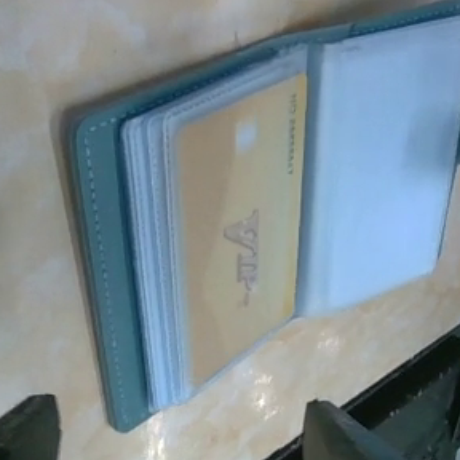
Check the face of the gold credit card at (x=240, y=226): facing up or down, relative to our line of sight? Down.
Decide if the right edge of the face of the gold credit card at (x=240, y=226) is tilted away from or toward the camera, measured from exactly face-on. Away.
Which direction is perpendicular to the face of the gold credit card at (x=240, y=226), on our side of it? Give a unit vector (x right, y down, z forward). [0.75, 0.32, -0.58]
